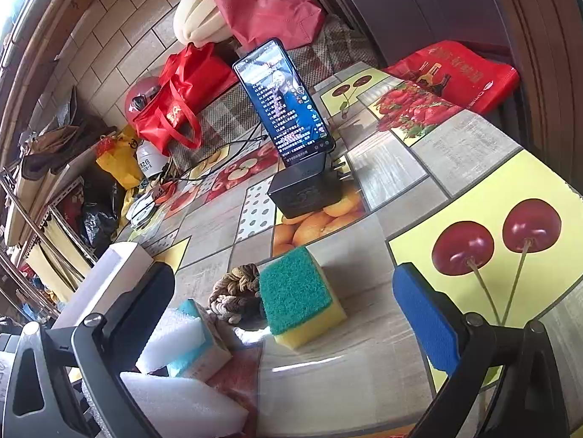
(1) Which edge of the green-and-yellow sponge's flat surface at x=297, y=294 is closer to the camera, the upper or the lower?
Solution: the lower edge
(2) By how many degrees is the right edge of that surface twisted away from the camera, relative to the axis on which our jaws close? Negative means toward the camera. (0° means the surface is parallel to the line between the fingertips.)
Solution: -34
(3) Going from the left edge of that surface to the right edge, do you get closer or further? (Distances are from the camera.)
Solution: closer
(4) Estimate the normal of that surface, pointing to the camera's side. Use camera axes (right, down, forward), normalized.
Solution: [-0.54, -0.64, -0.55]
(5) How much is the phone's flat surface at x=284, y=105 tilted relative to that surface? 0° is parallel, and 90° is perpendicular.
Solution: 71 deg
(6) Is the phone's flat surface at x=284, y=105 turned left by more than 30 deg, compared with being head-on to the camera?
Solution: nope
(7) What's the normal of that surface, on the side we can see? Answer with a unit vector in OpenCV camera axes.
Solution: [-0.31, 0.46, -0.83]
